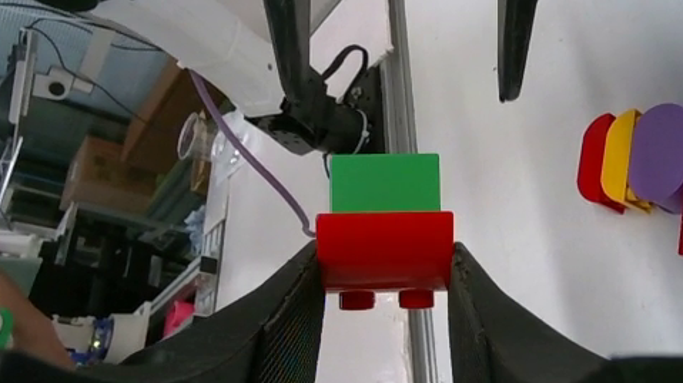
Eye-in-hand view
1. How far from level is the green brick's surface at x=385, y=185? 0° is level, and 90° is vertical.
55 deg
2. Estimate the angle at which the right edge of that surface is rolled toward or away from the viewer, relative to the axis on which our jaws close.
3 deg away from the viewer
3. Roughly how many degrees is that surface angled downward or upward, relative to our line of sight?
12 deg upward
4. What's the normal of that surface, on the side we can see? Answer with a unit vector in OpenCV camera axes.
[-0.07, -0.20, -0.98]
